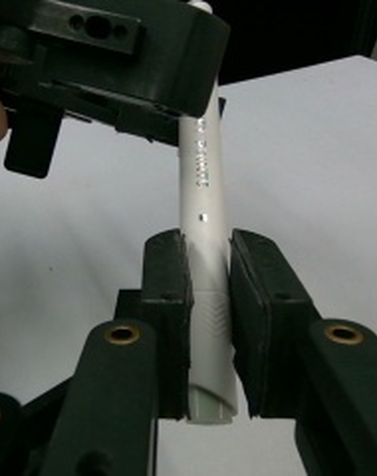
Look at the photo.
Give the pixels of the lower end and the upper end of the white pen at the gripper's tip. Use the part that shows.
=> [217, 423] and [198, 87]
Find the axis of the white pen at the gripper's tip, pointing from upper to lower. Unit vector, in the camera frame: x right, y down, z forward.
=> x=0.03, y=0.91, z=-0.40
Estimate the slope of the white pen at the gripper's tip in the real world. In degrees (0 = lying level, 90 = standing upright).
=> 28 degrees
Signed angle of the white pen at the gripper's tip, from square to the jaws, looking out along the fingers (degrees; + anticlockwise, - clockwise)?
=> 1
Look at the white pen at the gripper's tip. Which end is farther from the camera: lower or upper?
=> the upper end
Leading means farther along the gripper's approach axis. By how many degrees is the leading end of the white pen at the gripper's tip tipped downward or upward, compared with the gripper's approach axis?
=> upward by 48 degrees
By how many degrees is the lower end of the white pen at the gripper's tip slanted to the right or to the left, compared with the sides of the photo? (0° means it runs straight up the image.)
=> to the right by 3 degrees
